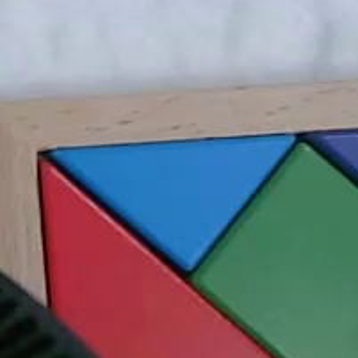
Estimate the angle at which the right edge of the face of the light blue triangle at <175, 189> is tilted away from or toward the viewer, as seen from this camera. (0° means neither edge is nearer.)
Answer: 19° away from the viewer
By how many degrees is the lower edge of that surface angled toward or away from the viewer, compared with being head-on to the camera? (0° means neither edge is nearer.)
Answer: 3° toward the viewer
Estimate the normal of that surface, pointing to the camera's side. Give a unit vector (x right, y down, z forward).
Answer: x=0.33, y=-0.05, z=-0.94
